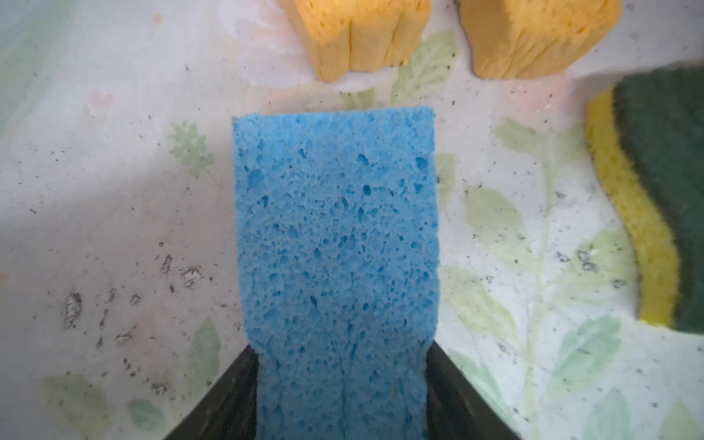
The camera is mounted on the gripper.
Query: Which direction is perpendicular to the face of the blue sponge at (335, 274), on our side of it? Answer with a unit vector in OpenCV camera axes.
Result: [0.01, -0.05, -1.00]
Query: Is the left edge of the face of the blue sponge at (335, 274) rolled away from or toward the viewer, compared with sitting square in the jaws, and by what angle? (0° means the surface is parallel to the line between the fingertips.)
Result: 2° away from the viewer
